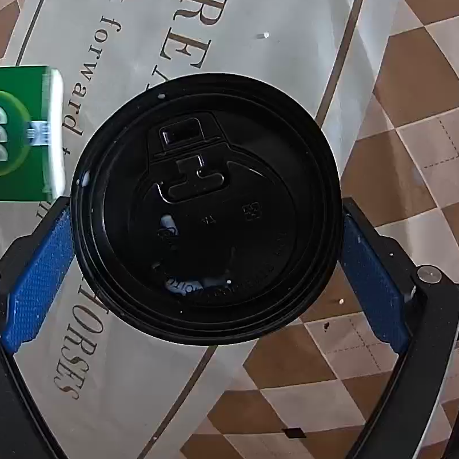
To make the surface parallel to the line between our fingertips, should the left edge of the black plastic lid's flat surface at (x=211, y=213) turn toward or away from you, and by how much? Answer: Turn it 4° toward me.
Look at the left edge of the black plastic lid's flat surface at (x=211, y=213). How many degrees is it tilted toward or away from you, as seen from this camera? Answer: 3° away.
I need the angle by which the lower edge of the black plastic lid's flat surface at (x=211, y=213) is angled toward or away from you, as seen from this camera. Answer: 2° away.
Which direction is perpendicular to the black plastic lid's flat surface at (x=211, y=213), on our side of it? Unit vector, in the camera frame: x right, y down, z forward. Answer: [0.00, 0.07, -1.00]
